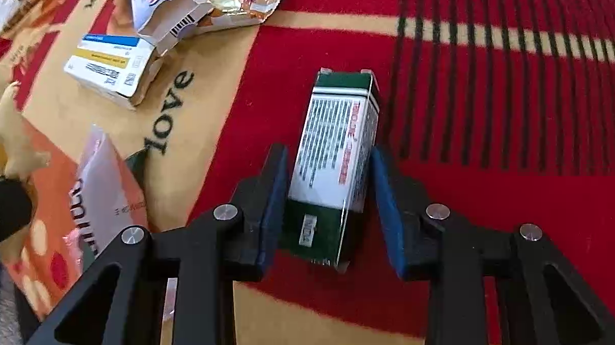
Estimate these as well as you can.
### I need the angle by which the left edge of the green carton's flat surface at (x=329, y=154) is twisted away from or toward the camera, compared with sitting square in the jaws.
Away from the camera by 17 degrees.

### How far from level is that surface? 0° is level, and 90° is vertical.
2 degrees.

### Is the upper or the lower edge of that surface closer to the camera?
The lower edge.

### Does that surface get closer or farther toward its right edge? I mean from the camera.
Closer.

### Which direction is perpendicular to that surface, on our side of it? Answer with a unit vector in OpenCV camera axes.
x=-0.34, y=-0.24, z=-0.91

